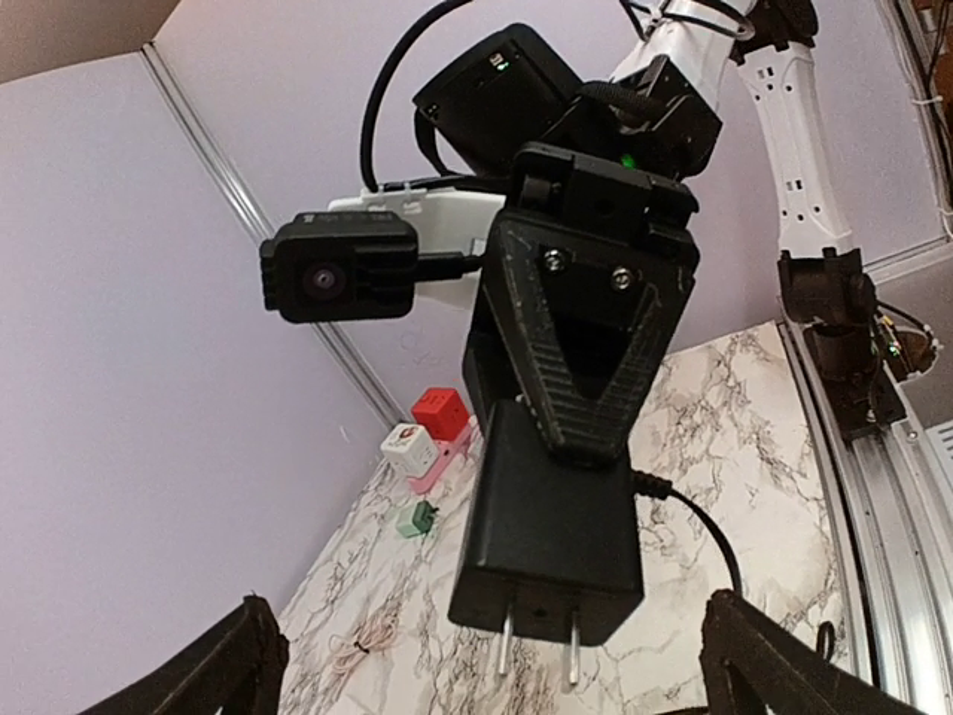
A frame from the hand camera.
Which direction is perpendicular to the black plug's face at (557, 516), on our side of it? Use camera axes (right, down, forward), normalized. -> (0.17, -0.73, -0.67)
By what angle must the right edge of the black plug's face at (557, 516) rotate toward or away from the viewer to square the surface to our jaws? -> turn it 12° toward the viewer
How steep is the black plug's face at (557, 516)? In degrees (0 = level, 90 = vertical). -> 45°
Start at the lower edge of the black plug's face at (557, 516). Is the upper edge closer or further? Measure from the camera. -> further
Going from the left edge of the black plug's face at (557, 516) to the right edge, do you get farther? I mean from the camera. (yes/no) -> yes
